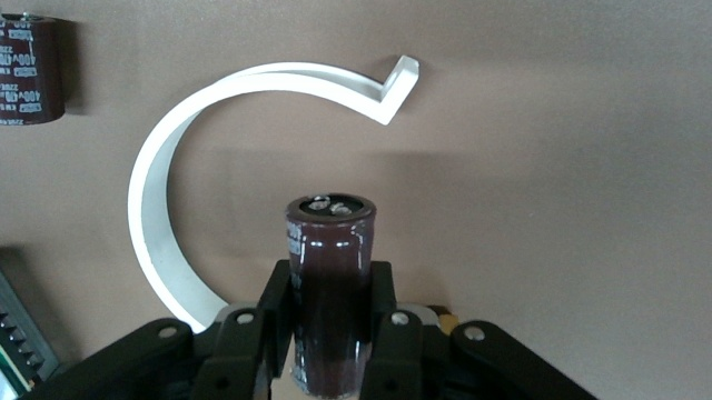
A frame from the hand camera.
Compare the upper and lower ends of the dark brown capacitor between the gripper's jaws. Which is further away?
the lower end
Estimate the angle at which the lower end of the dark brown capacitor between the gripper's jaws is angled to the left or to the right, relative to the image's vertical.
2° to the right
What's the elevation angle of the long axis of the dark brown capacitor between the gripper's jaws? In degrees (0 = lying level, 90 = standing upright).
9°
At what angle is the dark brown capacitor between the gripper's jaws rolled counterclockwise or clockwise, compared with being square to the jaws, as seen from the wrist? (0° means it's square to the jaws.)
0°
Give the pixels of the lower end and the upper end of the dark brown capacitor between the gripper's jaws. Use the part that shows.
x=334, y=398 and x=327, y=193
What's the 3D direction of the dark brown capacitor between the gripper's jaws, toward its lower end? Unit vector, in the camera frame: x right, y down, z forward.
(0.02, 0.95, 0.30)
